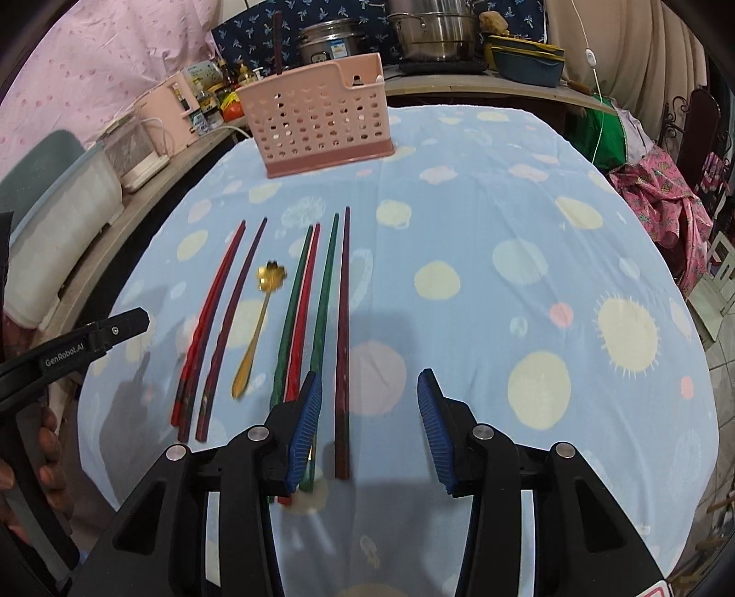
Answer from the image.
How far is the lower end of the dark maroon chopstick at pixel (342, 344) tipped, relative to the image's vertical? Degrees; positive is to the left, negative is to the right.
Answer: 1
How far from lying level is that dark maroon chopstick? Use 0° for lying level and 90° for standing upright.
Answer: 0°
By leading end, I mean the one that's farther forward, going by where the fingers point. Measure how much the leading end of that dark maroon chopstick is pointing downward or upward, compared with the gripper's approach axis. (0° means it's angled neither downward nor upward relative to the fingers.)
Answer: 40° up
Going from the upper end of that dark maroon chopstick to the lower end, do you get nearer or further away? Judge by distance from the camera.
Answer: Nearer
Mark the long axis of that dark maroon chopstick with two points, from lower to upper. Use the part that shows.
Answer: (342, 480) and (347, 207)
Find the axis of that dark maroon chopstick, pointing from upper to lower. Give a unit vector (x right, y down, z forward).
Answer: x=0.03, y=0.79, z=-0.61
